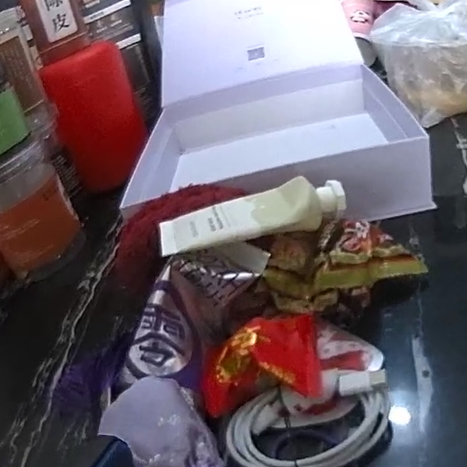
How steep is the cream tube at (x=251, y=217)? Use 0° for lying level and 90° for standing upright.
6°.
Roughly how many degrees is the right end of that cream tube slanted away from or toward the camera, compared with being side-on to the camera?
Away from the camera by 6°.
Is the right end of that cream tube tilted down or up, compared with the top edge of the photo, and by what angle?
Up by 14°.
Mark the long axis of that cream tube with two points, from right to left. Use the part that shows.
(x=346, y=195) and (x=158, y=242)
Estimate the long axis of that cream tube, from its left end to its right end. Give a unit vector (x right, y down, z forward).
[0.97, -0.24, 0.06]
